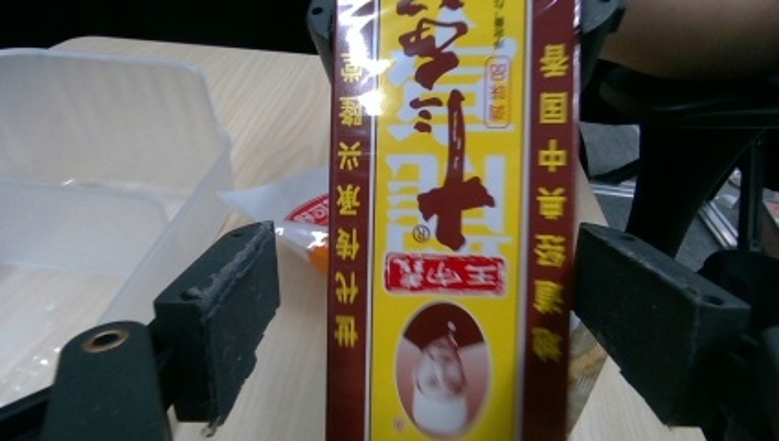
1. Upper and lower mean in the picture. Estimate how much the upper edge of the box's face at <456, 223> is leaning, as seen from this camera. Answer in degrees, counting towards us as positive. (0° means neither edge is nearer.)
0
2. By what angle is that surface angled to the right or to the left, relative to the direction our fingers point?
7 degrees to the left
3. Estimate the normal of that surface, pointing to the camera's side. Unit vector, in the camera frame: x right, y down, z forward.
[-0.11, 0.00, -0.99]
